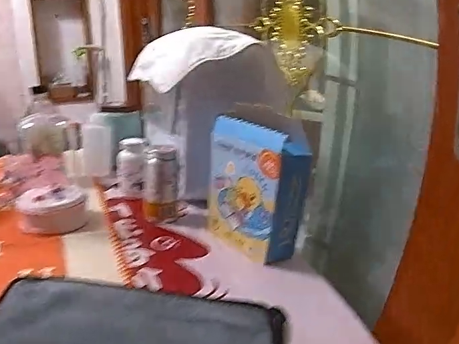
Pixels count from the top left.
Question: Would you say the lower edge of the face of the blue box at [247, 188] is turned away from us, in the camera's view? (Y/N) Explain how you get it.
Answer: Normal (right, down, forward): [-0.71, 0.10, -0.69]
Result: Y

